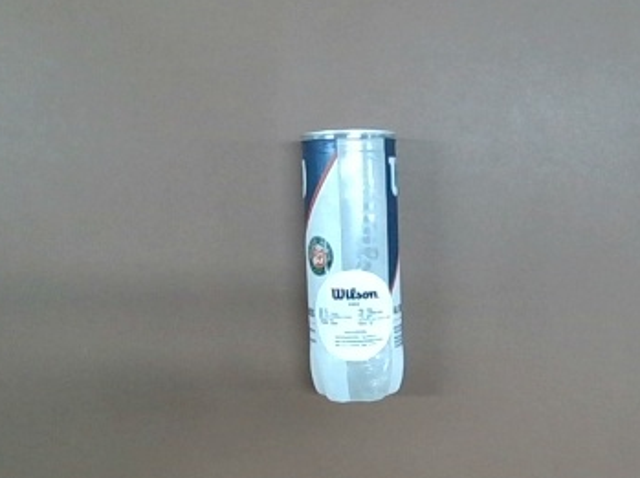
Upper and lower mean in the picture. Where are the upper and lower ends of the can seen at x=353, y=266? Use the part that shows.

x=346, y=130 and x=359, y=401

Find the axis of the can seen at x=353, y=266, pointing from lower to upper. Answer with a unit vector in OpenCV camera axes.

[-0.05, -1.00, -0.04]

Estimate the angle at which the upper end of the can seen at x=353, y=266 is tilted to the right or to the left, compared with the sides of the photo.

3 degrees left

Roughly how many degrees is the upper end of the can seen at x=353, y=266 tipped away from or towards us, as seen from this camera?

5 degrees towards

